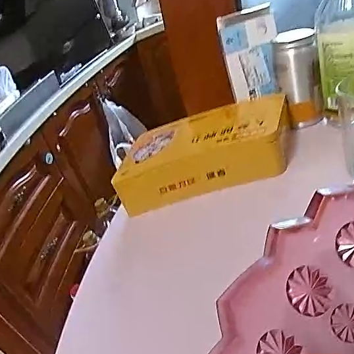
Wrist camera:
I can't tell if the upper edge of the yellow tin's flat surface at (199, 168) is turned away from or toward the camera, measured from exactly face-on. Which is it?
toward
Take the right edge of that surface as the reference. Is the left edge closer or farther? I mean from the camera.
farther
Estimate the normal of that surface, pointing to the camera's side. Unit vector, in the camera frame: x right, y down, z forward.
[-0.28, 0.42, -0.86]
